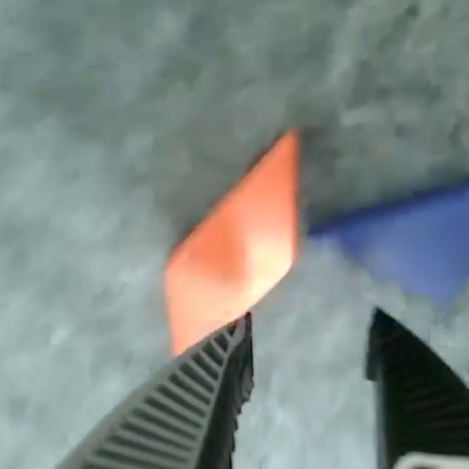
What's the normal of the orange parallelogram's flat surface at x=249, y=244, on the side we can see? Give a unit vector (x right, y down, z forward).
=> (-0.03, 0.38, -0.92)
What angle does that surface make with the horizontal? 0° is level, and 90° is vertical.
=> 3°
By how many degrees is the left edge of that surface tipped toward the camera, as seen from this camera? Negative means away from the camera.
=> 0
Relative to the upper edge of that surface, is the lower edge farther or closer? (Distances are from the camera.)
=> farther
